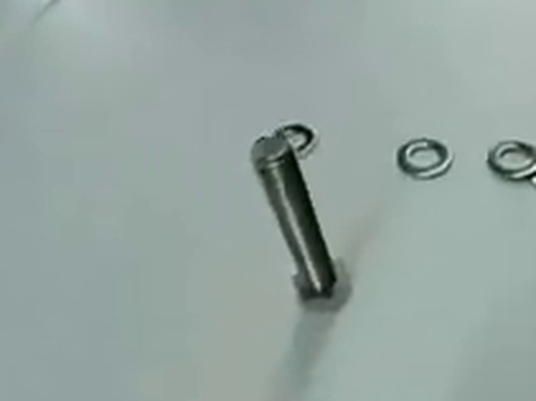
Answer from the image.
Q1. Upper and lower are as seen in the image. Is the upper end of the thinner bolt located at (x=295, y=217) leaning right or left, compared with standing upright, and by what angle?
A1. 1° right.

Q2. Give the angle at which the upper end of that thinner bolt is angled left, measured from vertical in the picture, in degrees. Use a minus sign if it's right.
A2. 19

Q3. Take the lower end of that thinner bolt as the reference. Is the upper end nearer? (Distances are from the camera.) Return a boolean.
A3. True

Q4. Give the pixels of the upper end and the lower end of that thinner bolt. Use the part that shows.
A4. (x=266, y=133) and (x=325, y=301)

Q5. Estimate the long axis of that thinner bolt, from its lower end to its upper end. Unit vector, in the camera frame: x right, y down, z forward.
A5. [-0.27, -0.66, -0.71]

